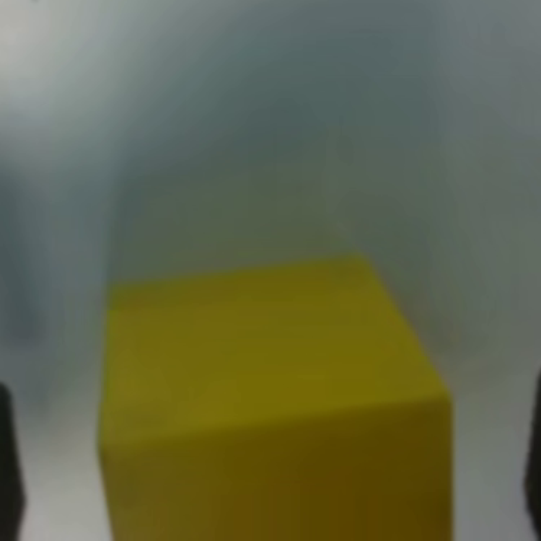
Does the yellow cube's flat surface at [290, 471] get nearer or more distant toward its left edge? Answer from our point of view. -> Nearer
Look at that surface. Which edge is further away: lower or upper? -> The lower edge
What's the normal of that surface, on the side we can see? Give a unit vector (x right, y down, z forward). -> [0.17, 0.36, -0.92]
